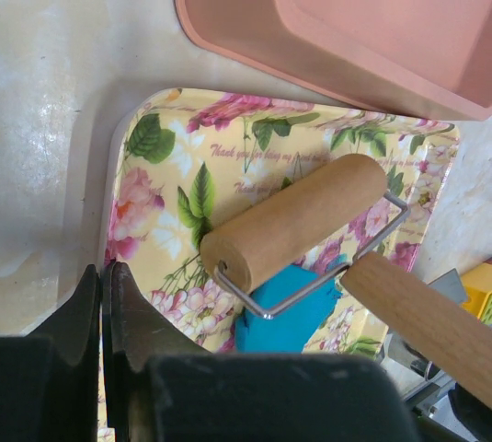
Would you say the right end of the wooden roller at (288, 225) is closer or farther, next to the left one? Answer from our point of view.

farther

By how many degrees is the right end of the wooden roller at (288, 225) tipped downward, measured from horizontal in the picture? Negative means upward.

-32

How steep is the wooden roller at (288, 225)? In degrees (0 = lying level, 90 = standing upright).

1 deg

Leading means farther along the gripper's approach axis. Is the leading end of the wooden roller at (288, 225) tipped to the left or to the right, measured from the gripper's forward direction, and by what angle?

right by 56 deg

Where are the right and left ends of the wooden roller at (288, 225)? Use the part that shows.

(380, 167) and (210, 275)

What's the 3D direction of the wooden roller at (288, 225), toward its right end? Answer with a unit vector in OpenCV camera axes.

(0.66, -0.41, 0.63)

